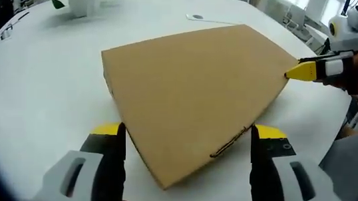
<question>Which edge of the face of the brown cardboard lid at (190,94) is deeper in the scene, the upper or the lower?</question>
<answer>upper</answer>
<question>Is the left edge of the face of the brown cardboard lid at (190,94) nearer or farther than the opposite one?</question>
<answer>nearer</answer>
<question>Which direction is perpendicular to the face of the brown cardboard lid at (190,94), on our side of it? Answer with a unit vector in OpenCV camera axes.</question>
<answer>[0.12, -0.55, -0.83]</answer>
